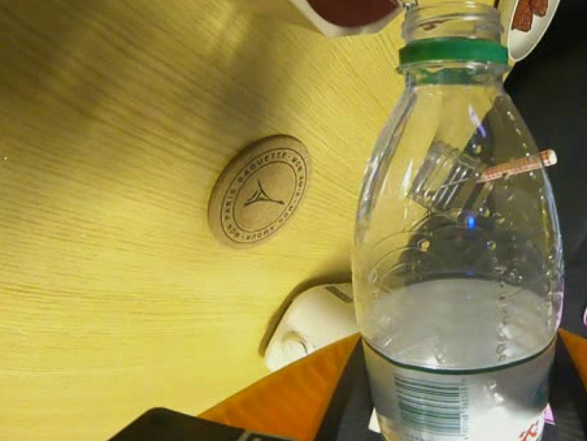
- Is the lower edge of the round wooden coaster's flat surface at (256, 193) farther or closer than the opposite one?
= Farther
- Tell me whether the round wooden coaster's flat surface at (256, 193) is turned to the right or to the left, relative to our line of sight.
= Right
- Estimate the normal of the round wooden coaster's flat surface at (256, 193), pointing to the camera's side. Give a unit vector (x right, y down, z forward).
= [0.72, 0.40, -0.56]
